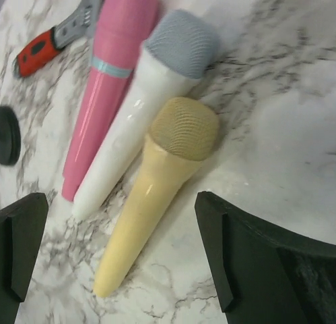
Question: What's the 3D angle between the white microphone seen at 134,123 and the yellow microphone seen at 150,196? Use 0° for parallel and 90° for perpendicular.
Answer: 12 degrees

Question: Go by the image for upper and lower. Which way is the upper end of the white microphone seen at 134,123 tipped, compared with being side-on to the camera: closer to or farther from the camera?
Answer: Closer to the camera

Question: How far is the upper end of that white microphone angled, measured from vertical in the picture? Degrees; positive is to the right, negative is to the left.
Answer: 31

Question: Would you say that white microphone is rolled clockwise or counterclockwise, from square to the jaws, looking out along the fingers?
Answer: Clockwise

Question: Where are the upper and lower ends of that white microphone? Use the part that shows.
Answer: 198,17 and 76,218

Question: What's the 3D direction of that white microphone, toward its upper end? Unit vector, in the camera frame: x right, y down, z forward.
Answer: (0.51, -0.62, -0.59)

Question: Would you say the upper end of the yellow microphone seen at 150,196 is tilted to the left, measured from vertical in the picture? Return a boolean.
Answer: False

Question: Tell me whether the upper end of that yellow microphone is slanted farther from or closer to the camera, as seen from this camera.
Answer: Closer to the camera

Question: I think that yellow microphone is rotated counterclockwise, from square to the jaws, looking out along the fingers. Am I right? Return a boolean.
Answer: False

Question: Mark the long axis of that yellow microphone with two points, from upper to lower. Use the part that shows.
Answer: 198,101 and 99,296

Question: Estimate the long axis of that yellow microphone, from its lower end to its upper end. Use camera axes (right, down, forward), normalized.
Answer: (0.38, -0.76, -0.52)

